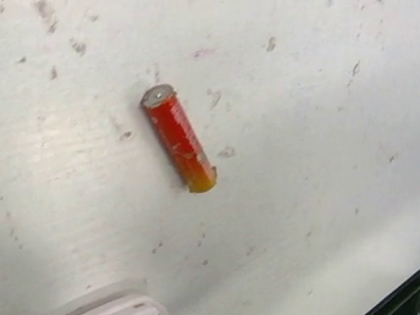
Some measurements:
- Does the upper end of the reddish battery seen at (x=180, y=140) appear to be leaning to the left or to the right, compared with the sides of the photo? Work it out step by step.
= Ends: upper (x=153, y=87); lower (x=206, y=191)
Result: Left
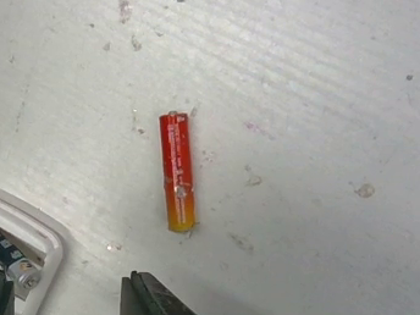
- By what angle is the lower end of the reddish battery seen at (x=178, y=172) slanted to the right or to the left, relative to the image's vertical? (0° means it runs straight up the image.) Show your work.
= Ends: lower (x=183, y=231); upper (x=173, y=112)
Result: Right by 5 degrees
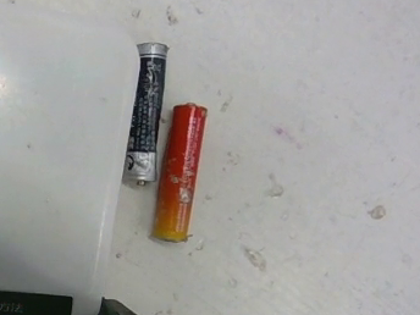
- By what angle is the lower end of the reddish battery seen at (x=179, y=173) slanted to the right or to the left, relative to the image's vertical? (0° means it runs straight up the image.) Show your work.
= Ends: lower (x=170, y=240); upper (x=189, y=104)
Result: Left by 8 degrees
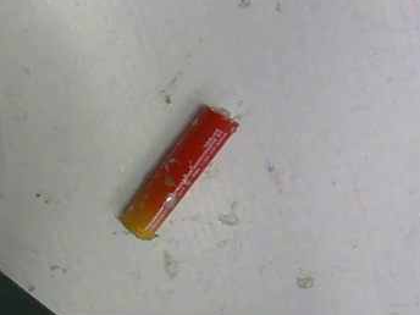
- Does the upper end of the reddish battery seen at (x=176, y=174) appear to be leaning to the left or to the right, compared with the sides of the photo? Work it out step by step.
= Ends: upper (x=223, y=111); lower (x=131, y=232)
Result: Right
